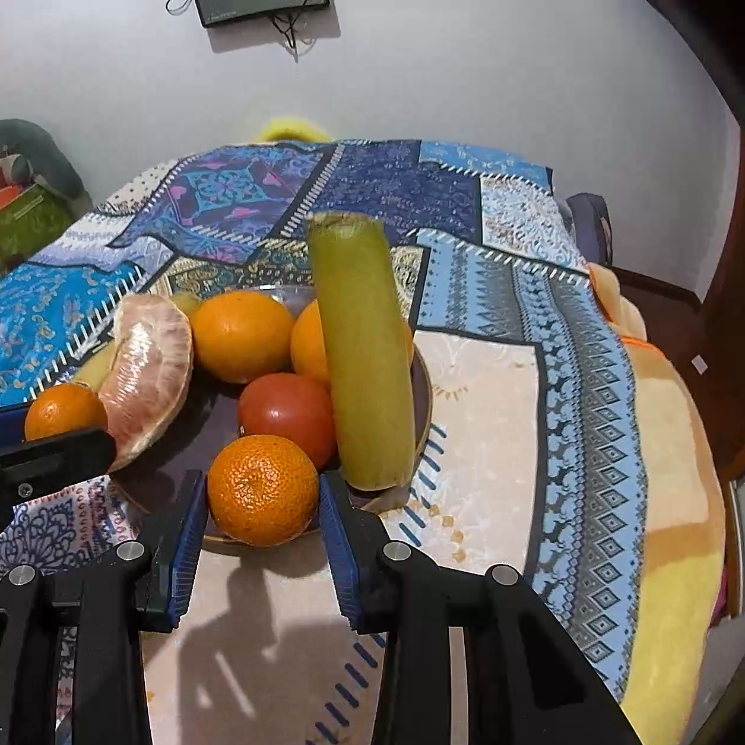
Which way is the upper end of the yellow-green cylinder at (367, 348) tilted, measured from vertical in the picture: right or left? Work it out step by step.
Ends: upper (341, 209); lower (382, 489)
Result: Left
